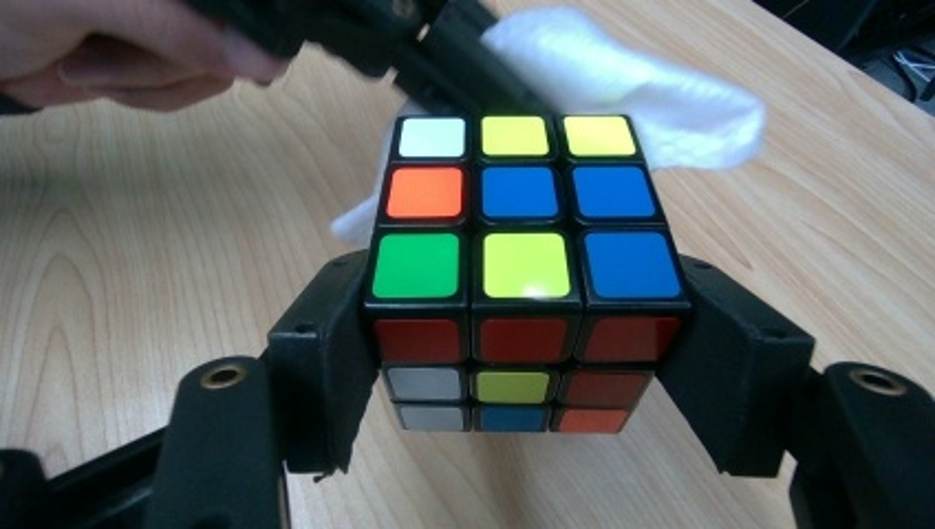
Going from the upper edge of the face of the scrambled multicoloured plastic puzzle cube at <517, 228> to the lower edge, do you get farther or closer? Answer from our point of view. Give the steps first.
Normal (right, down, forward): x=-0.03, y=-0.63, z=-0.77
Result: Closer

